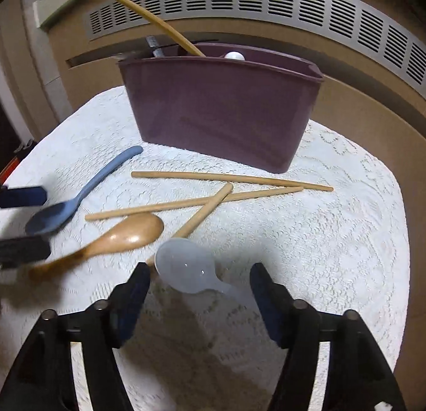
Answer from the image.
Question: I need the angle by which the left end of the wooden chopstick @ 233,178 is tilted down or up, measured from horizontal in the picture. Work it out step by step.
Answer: Ends: left 131,174; right 333,189
Result: Up by 4°.

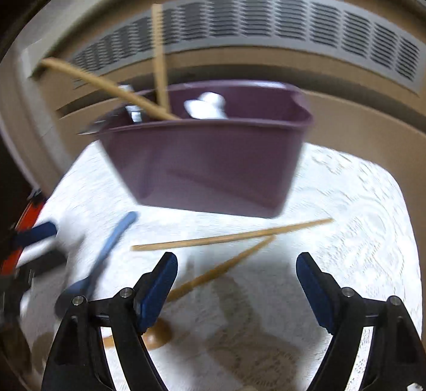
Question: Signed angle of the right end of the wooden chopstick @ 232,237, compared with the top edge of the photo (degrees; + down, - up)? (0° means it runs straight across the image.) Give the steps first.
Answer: Ends: right 333,219; left 130,248
Result: -8

